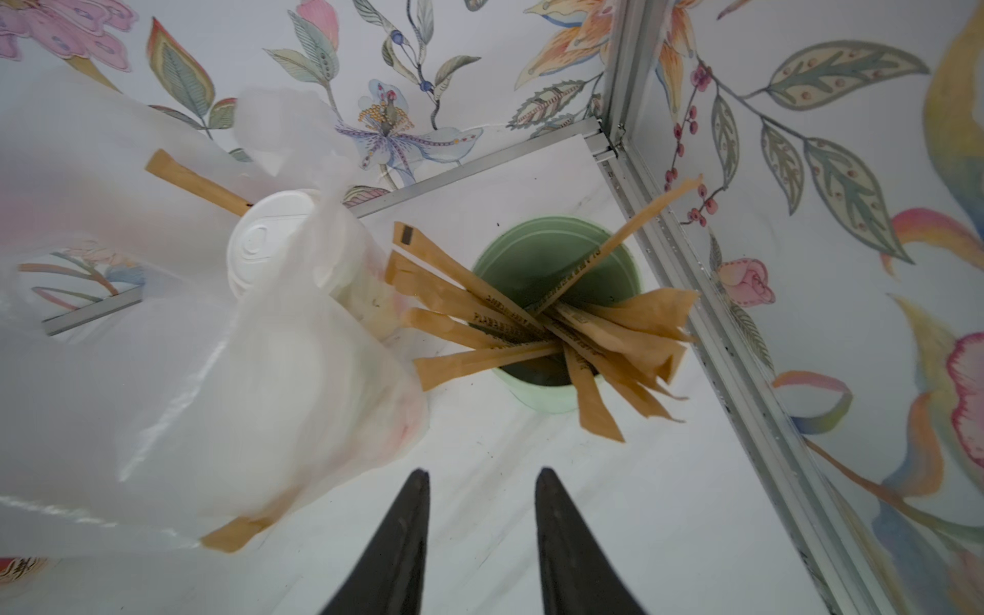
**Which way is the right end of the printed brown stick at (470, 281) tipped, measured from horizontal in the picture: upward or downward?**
Downward

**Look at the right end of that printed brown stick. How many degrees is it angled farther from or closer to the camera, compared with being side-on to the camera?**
43 degrees farther from the camera

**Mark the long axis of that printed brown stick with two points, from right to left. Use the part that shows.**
(546, 334) and (393, 226)

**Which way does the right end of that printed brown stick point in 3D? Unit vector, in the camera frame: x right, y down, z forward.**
x=0.60, y=0.38, z=0.70

